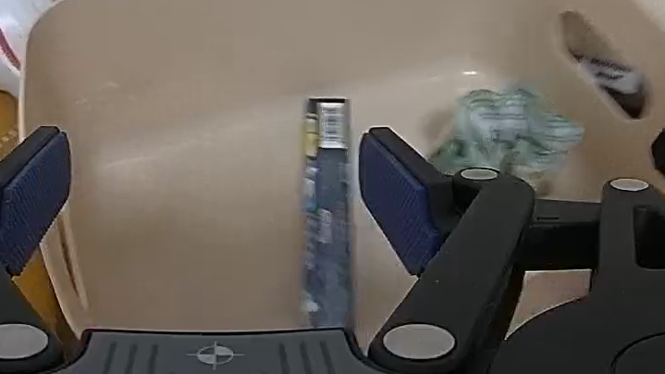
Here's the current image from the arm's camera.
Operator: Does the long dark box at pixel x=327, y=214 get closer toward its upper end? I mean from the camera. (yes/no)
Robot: no
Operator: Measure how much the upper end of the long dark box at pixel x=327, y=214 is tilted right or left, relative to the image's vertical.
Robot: 0 degrees
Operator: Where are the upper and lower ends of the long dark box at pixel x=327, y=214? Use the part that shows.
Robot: x=325, y=98 and x=327, y=330
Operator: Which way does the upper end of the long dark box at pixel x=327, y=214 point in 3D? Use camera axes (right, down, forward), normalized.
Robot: x=-0.02, y=-0.79, z=0.61
